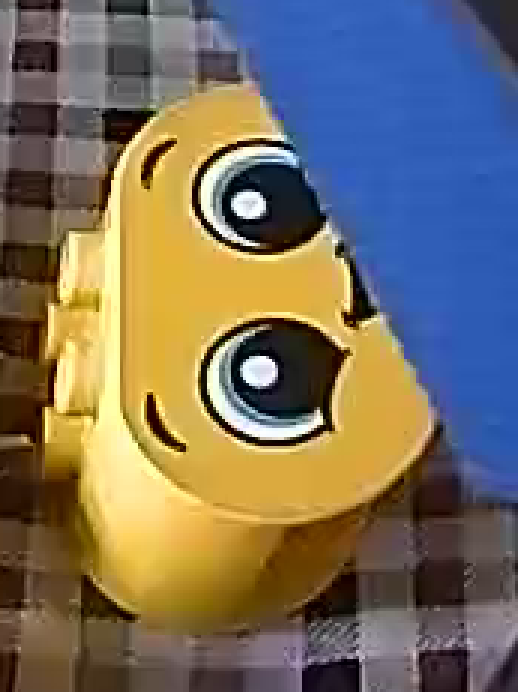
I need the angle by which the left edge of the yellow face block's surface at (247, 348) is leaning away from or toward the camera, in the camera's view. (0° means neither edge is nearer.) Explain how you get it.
Normal (right, down, forward): x=0.13, y=-0.55, z=-0.83
Result: Toward by 8 deg.
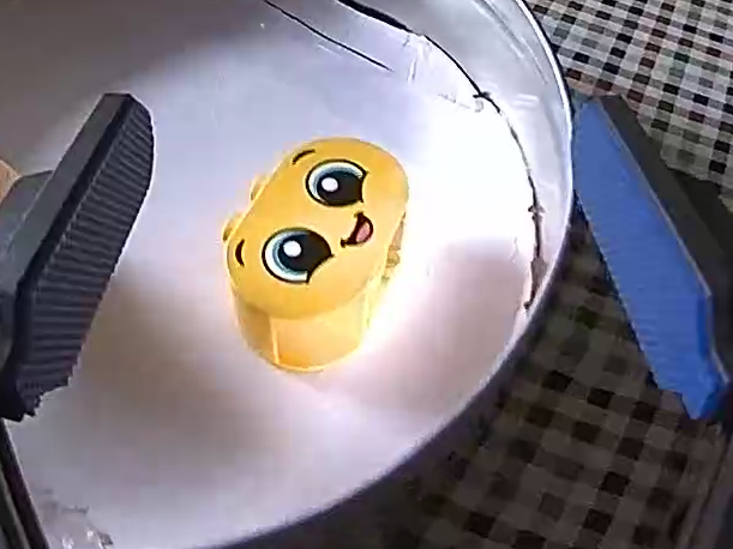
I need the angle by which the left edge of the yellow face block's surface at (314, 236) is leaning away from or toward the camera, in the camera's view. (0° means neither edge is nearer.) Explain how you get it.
Normal (right, down, forward): x=0.04, y=-0.53, z=-0.85
Result: 0 deg.
